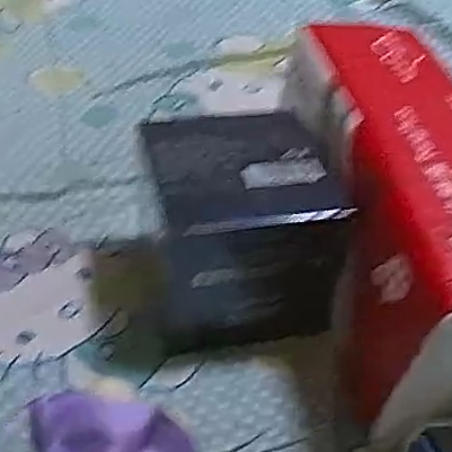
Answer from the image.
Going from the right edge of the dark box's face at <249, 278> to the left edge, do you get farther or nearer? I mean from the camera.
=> Nearer
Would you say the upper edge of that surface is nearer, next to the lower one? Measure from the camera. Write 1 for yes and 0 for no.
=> 1
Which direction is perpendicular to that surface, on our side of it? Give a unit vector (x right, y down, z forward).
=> x=0.24, y=0.63, z=-0.74
